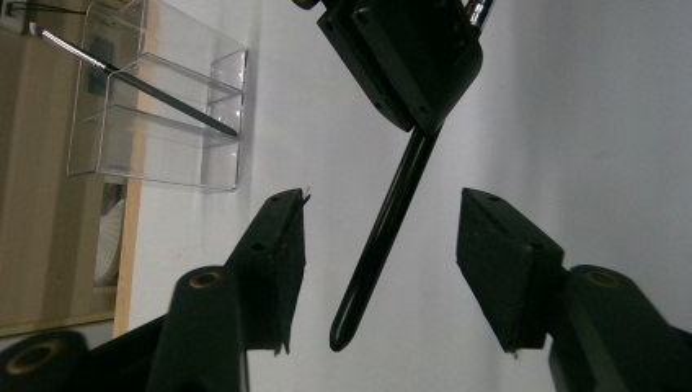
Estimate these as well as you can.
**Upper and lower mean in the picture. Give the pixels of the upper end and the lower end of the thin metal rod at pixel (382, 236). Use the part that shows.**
(427, 127) and (335, 350)

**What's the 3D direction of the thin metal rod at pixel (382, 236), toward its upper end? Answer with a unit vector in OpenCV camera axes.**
(0.38, -0.92, -0.01)

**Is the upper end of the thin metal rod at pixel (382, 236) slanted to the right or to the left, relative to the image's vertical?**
Right

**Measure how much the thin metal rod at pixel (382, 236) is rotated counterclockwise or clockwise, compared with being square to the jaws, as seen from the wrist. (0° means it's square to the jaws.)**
23 degrees CW

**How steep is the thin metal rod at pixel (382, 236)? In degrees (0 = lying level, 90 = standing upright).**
7 degrees

